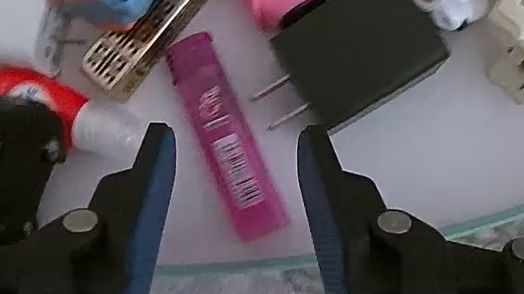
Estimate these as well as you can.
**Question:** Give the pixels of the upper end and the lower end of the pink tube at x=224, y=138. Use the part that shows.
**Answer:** x=180, y=39 and x=269, y=235

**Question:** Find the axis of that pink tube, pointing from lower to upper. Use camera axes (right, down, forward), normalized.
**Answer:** (-0.42, -0.90, 0.14)

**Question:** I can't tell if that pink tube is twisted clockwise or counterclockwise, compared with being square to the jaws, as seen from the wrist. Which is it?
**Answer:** CCW

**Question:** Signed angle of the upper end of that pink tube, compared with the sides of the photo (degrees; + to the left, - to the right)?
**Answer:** 24

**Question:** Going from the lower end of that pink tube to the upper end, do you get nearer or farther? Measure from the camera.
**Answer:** Farther

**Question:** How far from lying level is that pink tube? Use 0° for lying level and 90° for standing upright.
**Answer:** 0 deg

